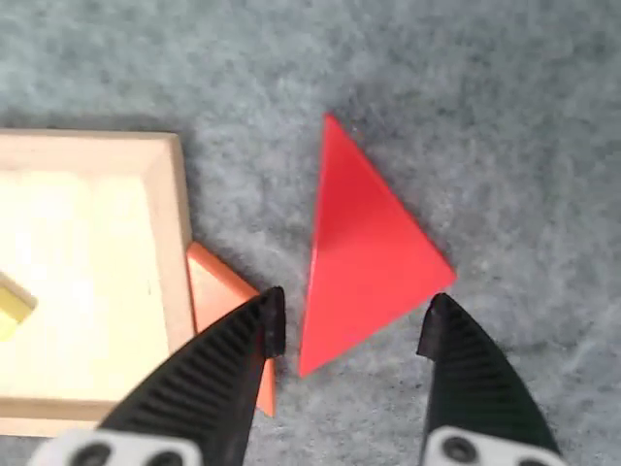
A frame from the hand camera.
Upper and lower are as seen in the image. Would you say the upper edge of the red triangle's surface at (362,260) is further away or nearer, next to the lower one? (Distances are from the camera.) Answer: Nearer.
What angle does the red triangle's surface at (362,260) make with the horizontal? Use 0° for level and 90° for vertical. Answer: 1 degree.
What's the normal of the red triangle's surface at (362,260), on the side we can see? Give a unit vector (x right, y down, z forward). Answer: x=-0.01, y=0.42, z=-0.91
